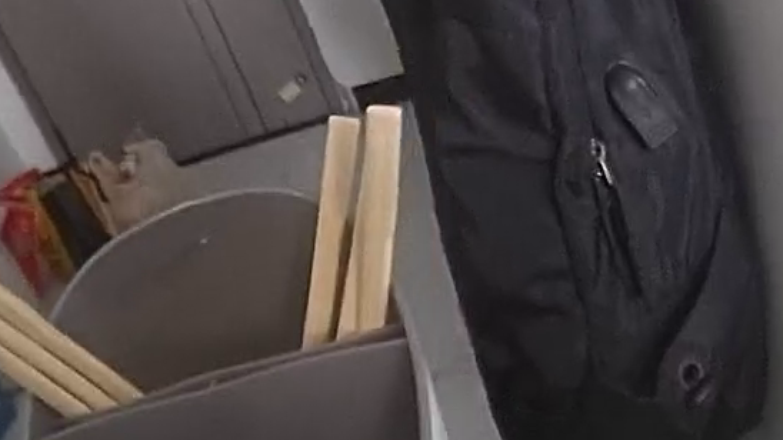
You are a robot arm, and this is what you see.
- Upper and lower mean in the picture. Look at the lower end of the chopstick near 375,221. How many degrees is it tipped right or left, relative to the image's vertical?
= left by 4 degrees
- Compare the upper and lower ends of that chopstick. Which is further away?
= the lower end
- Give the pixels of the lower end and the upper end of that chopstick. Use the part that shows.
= 365,338 and 382,104
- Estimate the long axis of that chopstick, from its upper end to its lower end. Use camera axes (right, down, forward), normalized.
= x=-0.09, y=0.92, z=0.39
